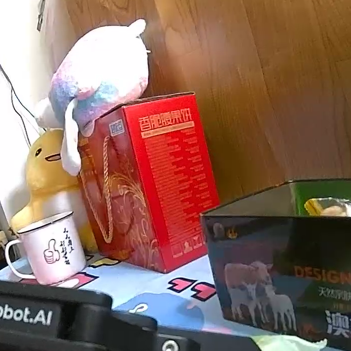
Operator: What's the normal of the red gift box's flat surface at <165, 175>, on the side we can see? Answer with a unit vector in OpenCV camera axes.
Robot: x=0.52, y=-0.05, z=-0.86
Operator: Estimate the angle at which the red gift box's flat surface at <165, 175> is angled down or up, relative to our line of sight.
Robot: 3 degrees up
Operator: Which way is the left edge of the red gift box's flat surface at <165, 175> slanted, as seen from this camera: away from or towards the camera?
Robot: towards
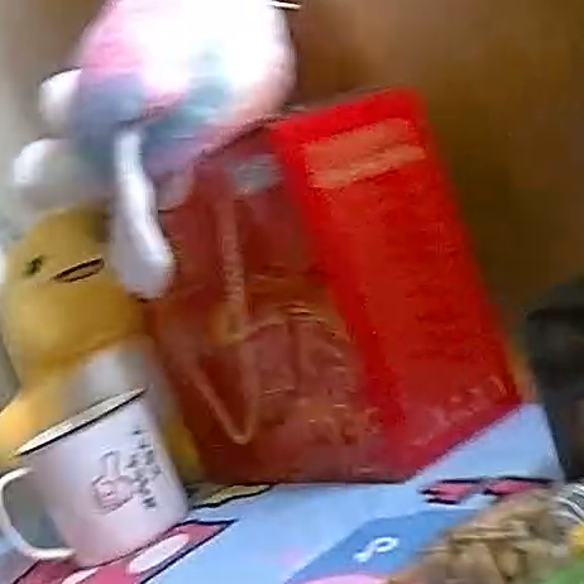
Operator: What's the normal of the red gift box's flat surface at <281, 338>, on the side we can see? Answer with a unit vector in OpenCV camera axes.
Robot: x=-0.73, y=0.31, z=-0.61
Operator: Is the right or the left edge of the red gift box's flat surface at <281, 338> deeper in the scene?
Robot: left
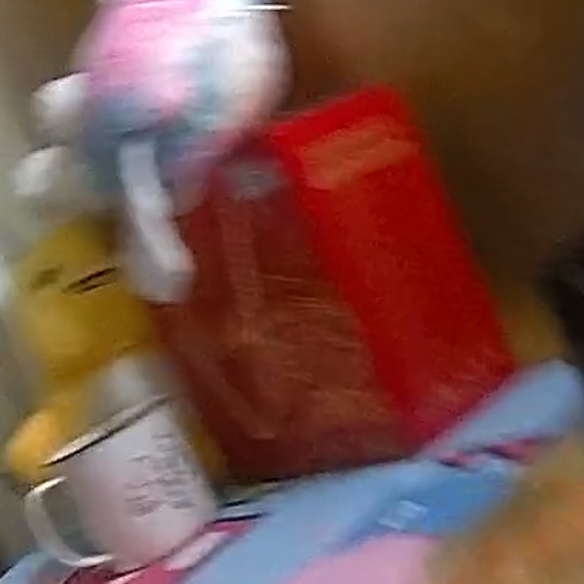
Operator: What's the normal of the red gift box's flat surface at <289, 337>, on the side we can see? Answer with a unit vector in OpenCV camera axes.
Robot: x=-0.69, y=0.39, z=-0.61
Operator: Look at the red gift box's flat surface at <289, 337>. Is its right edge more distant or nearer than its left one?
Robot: nearer
